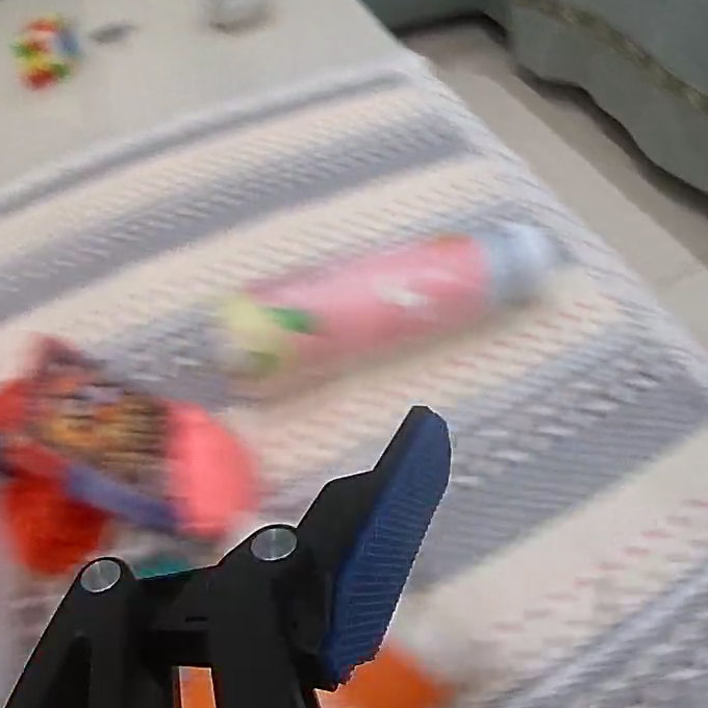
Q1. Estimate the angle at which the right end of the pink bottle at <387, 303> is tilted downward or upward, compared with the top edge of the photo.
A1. up by 16°

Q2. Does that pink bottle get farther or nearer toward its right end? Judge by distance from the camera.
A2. farther

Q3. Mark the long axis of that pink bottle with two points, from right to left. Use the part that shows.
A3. <557, 254> and <219, 353>

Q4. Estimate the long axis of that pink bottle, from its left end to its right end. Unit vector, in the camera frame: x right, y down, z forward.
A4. x=0.94, y=-0.30, z=0.14

